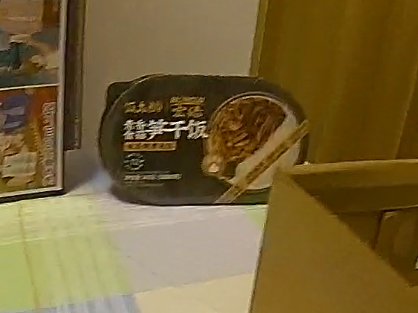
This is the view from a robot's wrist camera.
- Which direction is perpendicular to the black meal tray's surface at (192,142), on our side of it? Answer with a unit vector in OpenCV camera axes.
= x=0.26, y=0.14, z=-0.96
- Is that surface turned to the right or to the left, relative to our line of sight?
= to the right
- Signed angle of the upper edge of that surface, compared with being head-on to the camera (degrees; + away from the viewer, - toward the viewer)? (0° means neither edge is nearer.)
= -7
